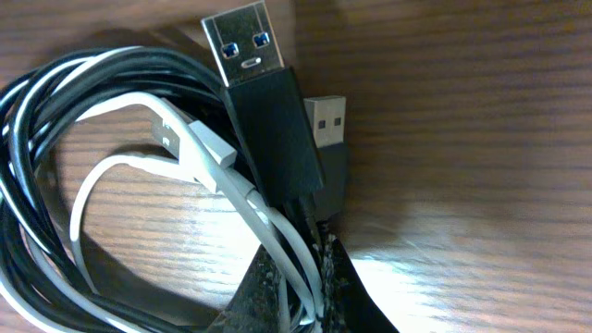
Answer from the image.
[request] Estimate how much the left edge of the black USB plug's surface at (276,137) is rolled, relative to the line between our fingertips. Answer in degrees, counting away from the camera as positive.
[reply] -5
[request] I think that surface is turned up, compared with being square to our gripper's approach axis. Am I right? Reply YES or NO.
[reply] YES
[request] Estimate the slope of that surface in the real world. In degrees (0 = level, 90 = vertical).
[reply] 16 degrees
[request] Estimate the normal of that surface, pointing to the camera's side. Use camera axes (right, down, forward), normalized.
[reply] x=0.10, y=0.23, z=-0.97
